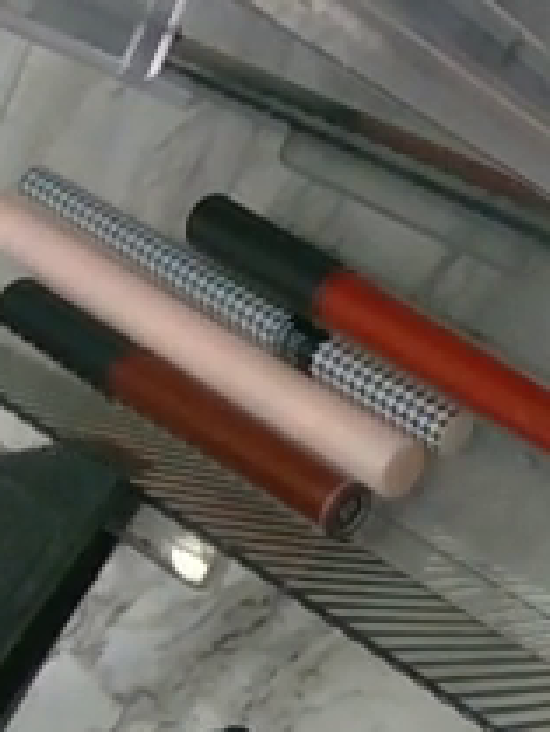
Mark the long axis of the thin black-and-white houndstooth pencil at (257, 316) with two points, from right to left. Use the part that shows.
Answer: (468, 442) and (22, 176)
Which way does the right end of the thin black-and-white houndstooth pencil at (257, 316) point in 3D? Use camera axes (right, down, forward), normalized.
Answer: x=0.65, y=0.40, z=-0.64
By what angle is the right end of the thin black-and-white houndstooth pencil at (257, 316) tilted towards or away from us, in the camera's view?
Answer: towards us by 43 degrees
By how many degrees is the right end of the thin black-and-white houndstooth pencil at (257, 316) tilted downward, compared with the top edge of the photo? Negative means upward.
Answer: 31
